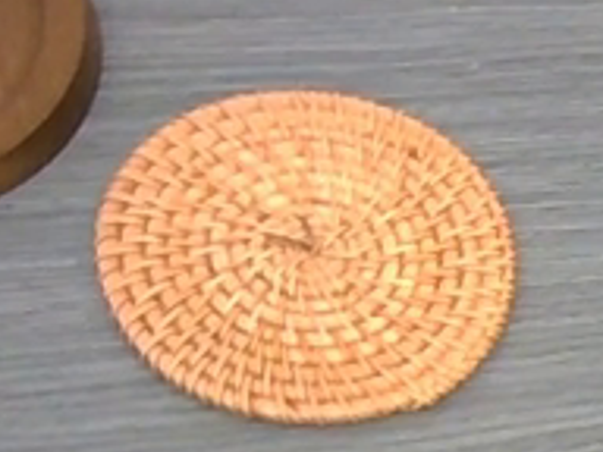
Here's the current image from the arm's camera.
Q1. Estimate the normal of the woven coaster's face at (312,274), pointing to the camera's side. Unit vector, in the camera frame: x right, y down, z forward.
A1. x=-0.18, y=-0.53, z=-0.83

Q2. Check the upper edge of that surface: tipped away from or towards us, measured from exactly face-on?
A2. Away from us

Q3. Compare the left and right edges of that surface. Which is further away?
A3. The left edge

